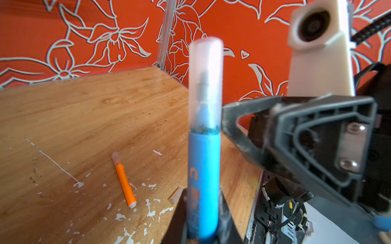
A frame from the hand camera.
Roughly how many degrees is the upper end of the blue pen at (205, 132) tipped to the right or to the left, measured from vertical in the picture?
to the left by 2°
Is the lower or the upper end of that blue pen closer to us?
the upper end
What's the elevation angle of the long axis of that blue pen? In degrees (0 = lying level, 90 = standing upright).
50°
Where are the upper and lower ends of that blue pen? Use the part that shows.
(202, 37) and (209, 242)
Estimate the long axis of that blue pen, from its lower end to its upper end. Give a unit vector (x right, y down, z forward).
[-0.04, -0.99, -0.11]
